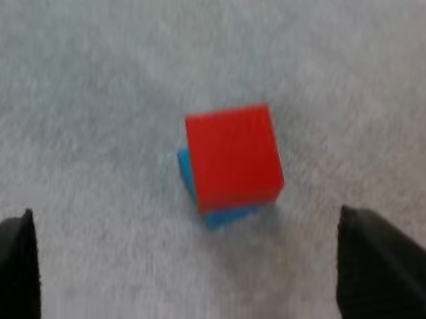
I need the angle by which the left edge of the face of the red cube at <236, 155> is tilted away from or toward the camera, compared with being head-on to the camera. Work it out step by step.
Normal (right, down, forward): (0.07, -0.21, -0.98)
Result: toward by 6 degrees
